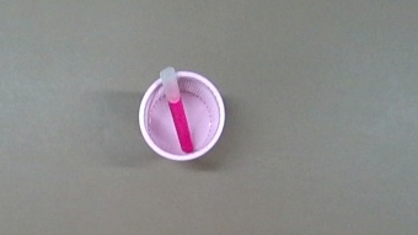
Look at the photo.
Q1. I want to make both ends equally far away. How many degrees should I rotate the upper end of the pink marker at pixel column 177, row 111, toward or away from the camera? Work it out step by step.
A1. Ends: upper column 166, row 68; lower column 189, row 153
Axis, lower to upper (right, down, forward): x=-0.14, y=-0.64, z=-0.75
Result: turn it away from the camera by 48°

